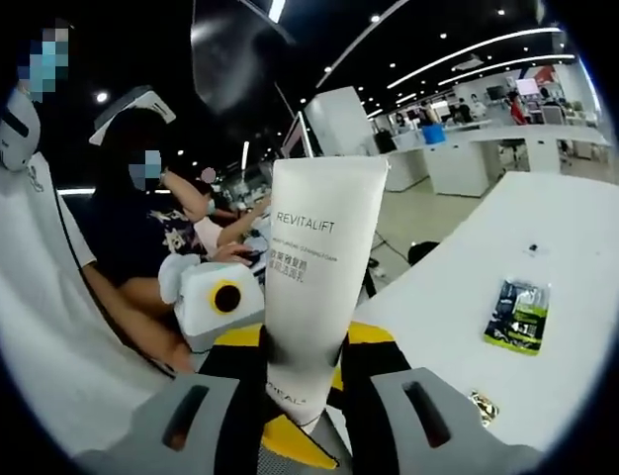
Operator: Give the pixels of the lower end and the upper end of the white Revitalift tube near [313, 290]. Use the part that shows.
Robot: [291, 429] and [329, 148]
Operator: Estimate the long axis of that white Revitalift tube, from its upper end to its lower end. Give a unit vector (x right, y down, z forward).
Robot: (-0.11, 0.98, 0.19)
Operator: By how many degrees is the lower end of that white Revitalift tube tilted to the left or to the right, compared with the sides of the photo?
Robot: 8° left.
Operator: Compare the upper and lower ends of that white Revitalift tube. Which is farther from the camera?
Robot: Lower.
